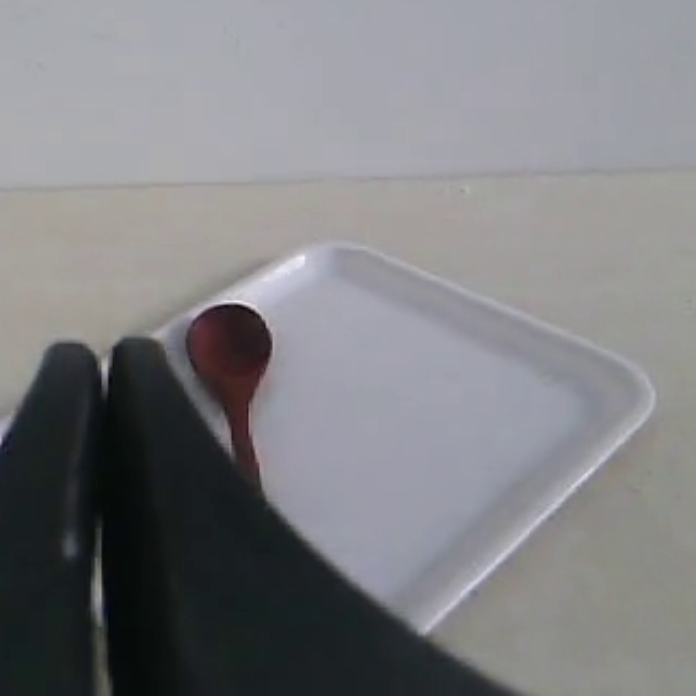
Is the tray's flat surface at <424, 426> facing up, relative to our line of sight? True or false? True.
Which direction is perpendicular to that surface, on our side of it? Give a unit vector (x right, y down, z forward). (0.02, -0.81, -0.59)
